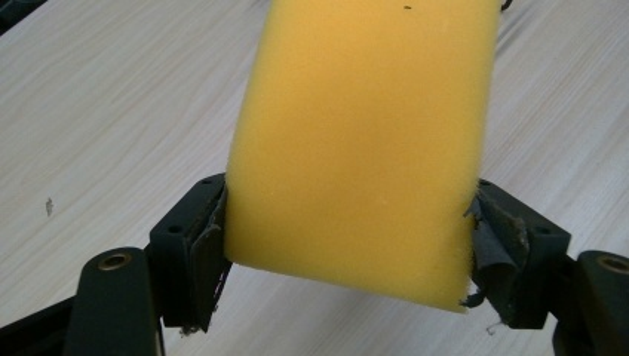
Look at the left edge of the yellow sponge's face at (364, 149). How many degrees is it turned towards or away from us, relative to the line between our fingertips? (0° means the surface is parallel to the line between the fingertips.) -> away by 5 degrees
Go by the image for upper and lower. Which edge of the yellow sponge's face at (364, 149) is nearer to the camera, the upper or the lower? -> lower
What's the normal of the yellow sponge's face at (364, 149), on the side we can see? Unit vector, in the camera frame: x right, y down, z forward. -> [-0.08, -0.08, -0.99]
